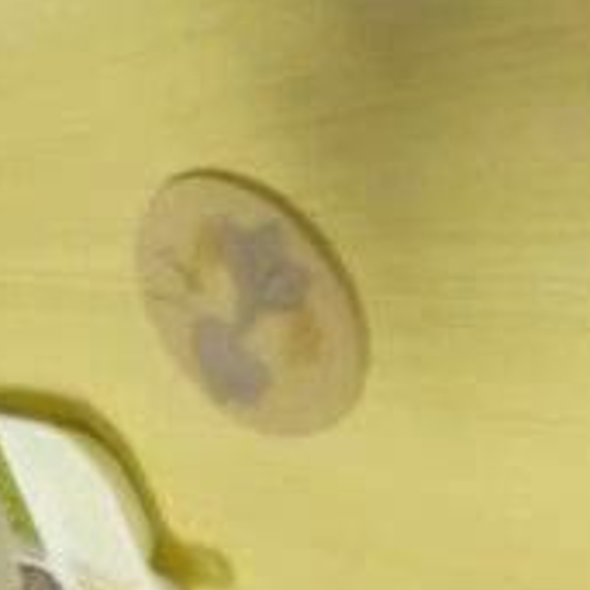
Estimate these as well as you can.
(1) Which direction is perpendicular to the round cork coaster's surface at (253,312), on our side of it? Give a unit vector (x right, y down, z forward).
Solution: (-0.62, 0.43, -0.66)
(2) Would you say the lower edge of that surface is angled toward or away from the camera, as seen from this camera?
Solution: Away
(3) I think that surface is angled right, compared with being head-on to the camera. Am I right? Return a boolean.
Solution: False
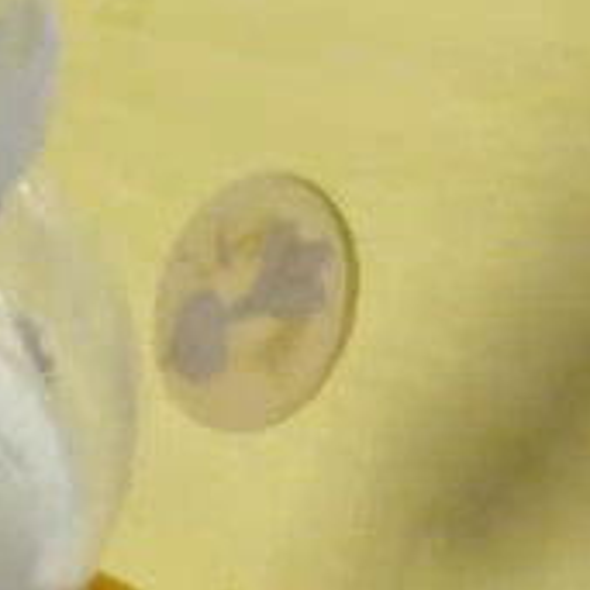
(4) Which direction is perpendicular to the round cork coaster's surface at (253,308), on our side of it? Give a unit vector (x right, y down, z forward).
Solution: (-0.68, -0.14, -0.72)
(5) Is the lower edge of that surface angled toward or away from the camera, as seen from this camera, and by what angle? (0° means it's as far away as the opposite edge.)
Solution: 11 degrees toward
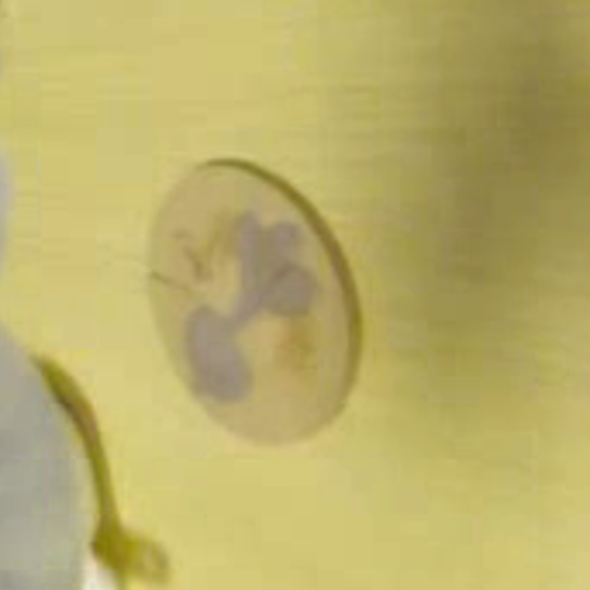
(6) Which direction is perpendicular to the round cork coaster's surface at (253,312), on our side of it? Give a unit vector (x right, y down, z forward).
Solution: (-0.71, 0.27, -0.65)
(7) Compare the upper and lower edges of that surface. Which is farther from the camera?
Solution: Lower
